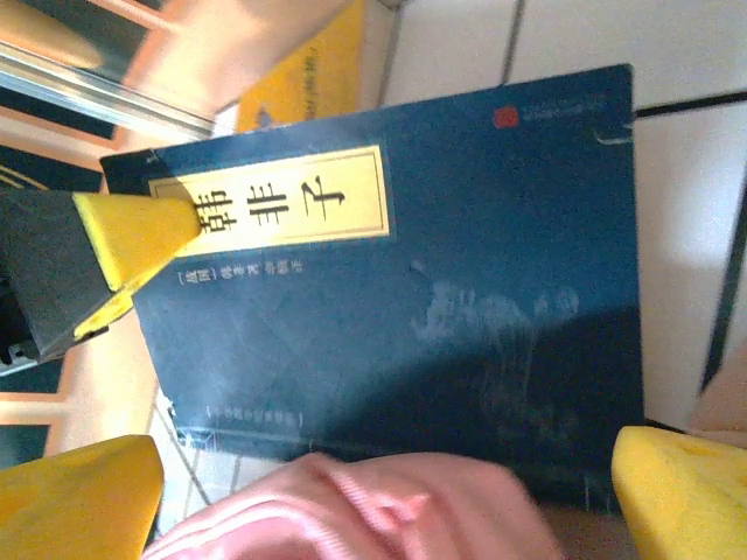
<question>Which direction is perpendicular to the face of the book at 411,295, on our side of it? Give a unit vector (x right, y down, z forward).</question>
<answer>x=-0.36, y=0.20, z=-0.91</answer>
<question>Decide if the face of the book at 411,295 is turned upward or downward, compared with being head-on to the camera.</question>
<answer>down</answer>
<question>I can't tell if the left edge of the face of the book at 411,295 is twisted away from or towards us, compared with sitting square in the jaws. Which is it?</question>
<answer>away</answer>
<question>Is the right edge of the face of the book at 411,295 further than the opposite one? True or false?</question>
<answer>false</answer>
